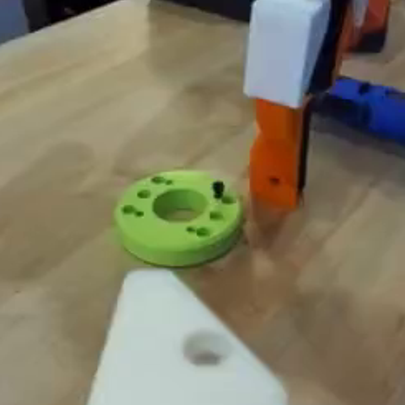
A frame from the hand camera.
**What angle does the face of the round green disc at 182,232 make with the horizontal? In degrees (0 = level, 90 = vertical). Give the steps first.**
Normal (right, down, forward): (-0.04, -0.78, -0.63)
Up: (-0.03, -0.79, -0.61)
Result: 1°

